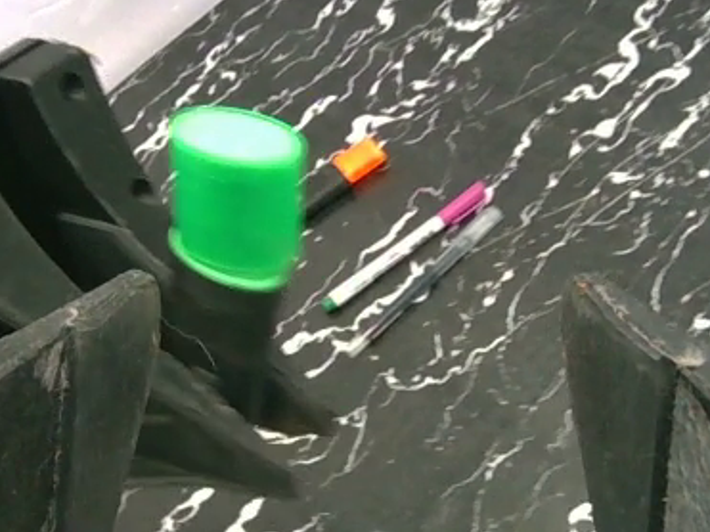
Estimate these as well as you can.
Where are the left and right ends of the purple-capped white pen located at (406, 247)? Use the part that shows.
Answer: (324, 306) and (488, 189)
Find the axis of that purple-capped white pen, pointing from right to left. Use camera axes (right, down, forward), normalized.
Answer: (-0.81, 0.57, -0.13)
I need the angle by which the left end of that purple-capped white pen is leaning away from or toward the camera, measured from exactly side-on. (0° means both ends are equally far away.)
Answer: 11 degrees toward
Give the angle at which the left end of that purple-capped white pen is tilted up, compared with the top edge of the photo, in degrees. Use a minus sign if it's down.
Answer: -36
